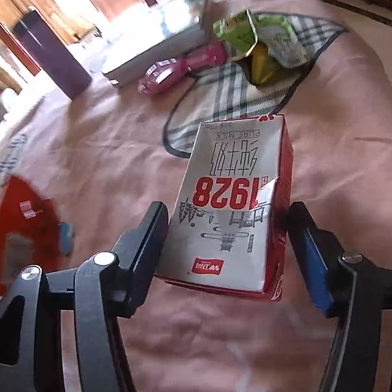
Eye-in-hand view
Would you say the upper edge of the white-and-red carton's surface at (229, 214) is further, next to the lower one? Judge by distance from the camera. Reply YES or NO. YES
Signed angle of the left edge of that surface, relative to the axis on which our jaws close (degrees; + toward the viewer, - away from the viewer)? -22
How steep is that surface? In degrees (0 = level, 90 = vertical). 5 degrees
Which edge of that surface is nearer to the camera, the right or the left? Right
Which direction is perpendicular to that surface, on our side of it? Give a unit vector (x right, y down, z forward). (-0.44, -0.43, -0.78)
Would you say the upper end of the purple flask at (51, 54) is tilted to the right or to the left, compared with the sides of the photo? Left
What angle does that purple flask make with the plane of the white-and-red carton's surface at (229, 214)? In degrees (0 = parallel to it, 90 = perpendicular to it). 82 degrees
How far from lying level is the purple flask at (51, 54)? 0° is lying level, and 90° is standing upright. 85 degrees
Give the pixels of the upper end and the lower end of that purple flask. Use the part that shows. (22, 16) and (83, 91)
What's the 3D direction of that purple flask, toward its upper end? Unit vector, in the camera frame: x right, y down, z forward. (-0.52, -0.50, -0.69)
